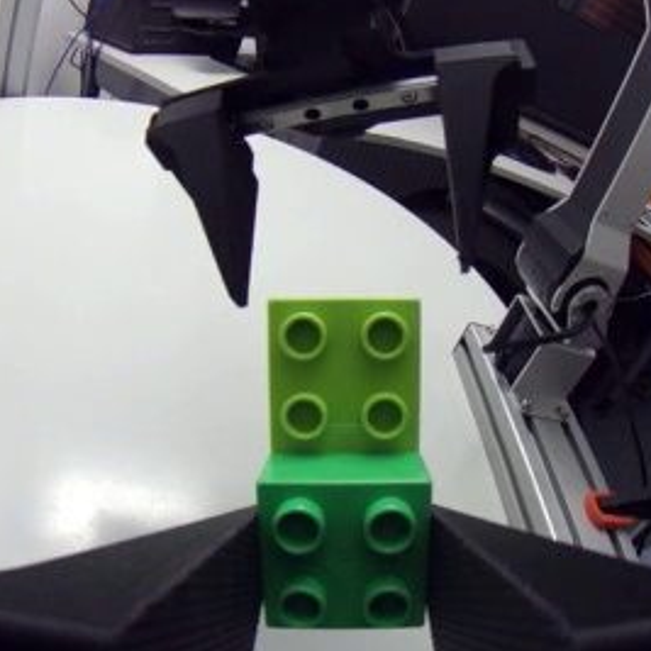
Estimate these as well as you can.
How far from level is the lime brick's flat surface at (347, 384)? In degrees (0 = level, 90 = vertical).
46 degrees

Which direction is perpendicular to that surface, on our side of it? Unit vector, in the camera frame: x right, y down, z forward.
(-0.02, -0.20, -0.98)

